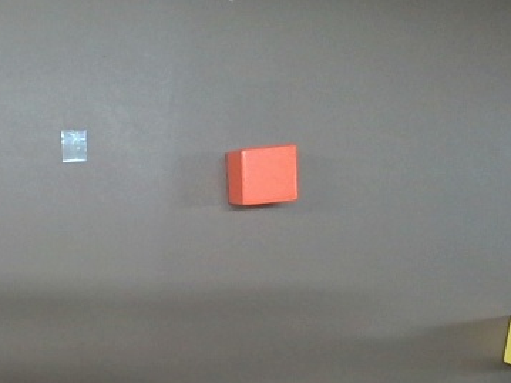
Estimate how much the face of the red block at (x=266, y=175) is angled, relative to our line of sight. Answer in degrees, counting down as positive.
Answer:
-2
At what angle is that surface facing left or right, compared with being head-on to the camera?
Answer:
19° right.
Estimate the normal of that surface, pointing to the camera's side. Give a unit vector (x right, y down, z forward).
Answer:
x=0.30, y=-0.01, z=-0.95
